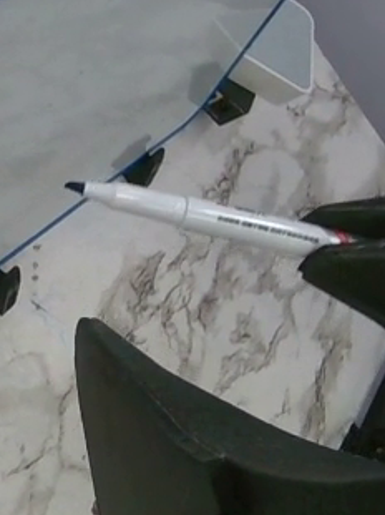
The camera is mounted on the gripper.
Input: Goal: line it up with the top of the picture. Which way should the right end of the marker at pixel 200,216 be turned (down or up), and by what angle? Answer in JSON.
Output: {"turn": "up", "degrees": 13}
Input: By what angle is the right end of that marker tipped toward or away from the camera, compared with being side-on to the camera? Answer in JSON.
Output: {"direction": "away", "degrees": 20}
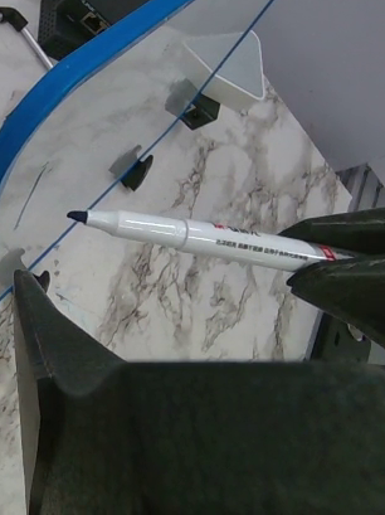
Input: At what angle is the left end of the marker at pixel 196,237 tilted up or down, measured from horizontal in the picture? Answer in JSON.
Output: {"direction": "up", "degrees": 11}
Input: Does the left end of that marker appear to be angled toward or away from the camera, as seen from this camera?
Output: Toward.
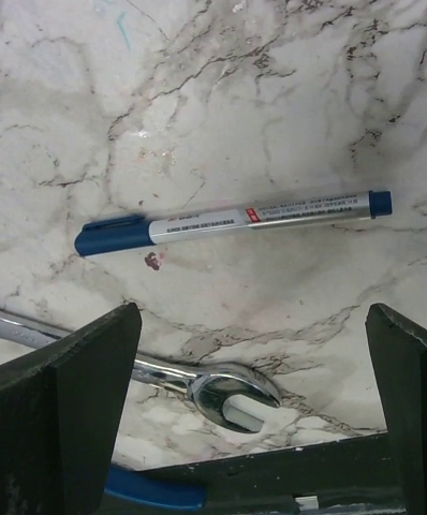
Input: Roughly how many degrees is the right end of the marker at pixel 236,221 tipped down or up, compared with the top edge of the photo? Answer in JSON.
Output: {"direction": "up", "degrees": 7}
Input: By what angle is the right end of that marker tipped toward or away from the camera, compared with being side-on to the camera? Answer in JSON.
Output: {"direction": "toward", "degrees": 25}
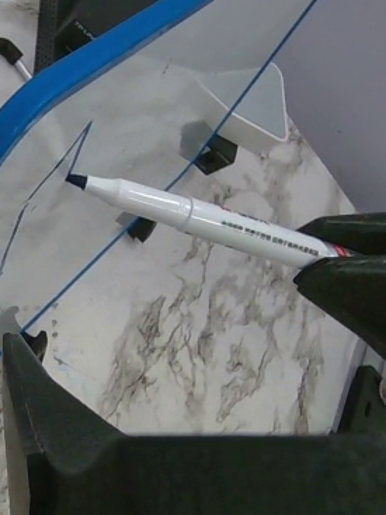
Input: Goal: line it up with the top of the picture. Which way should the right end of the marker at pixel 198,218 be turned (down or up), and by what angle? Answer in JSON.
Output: {"turn": "up", "degrees": 18}
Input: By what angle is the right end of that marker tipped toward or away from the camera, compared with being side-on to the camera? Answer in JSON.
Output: {"direction": "away", "degrees": 25}
